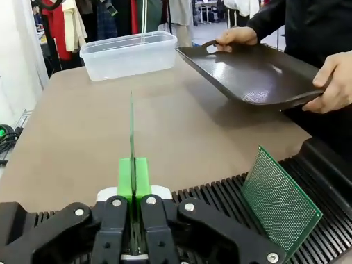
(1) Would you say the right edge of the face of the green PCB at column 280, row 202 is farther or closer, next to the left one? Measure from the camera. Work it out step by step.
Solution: Normal (right, down, forward): (-0.94, 0.00, -0.34)
Result: closer
